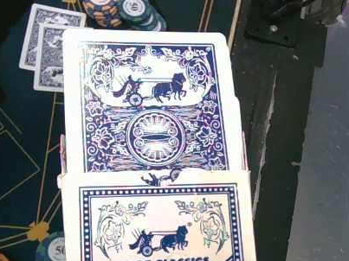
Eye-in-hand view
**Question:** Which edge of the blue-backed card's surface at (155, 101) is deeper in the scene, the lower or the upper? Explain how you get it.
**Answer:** Normal (right, down, forward): (0.12, -0.41, -0.90)
Result: upper

